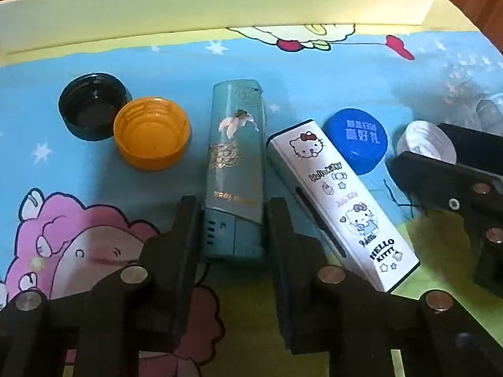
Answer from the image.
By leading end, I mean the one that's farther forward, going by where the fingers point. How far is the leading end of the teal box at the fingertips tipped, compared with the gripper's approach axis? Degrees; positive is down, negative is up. -35
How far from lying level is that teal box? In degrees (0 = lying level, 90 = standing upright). 0 degrees
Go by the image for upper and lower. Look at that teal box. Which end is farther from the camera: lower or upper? the upper end
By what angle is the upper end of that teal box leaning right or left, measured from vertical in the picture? right by 2 degrees
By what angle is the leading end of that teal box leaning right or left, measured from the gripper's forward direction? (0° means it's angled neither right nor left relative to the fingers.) right by 3 degrees
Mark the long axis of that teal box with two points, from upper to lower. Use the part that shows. [239, 79] and [231, 260]
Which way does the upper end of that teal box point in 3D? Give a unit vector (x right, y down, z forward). (0.01, -0.88, 0.47)
